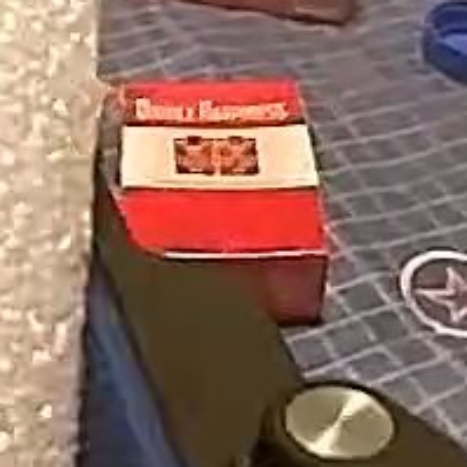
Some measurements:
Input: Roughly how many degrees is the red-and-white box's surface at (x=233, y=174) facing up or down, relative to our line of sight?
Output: 46 degrees up
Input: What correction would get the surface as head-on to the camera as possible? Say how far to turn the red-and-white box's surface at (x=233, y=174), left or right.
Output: turn it 13 degrees left
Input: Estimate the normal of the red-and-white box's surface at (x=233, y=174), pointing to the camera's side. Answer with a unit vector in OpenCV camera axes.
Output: x=0.16, y=-0.69, z=-0.71
